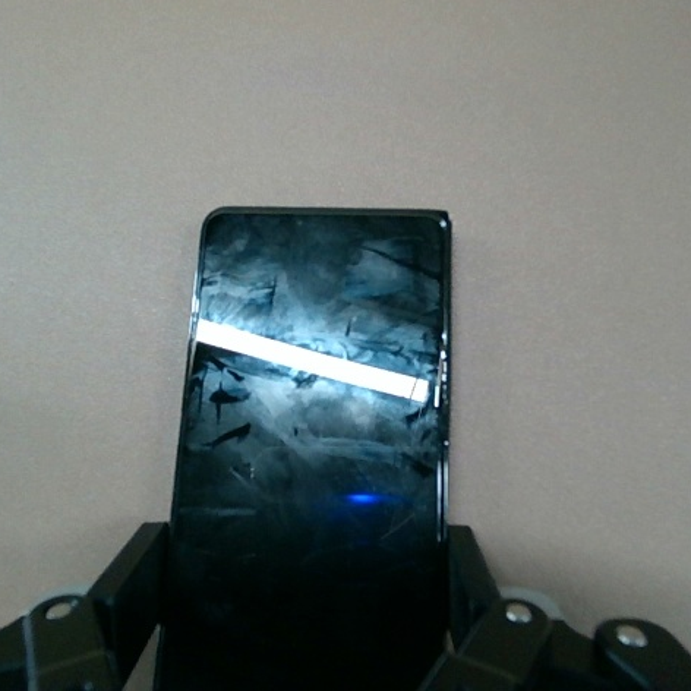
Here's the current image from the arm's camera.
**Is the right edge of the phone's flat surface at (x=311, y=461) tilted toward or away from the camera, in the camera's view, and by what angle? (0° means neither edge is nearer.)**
toward by 7 deg

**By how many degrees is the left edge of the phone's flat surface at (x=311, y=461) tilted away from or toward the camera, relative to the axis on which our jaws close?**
away by 4 deg

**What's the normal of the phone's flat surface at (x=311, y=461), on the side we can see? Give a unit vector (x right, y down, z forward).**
(-0.06, -0.18, -0.98)

